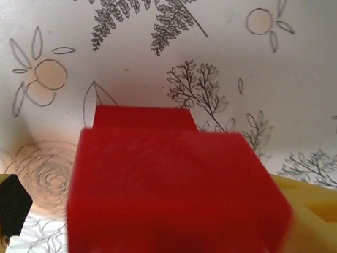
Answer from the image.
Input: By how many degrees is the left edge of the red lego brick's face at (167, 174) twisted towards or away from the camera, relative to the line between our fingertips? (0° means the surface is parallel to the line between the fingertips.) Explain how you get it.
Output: Normal (right, down, forward): (0.10, -0.78, -0.61)
Line between the fingertips: (0.99, -0.03, 0.15)
Result: Towards by 2°
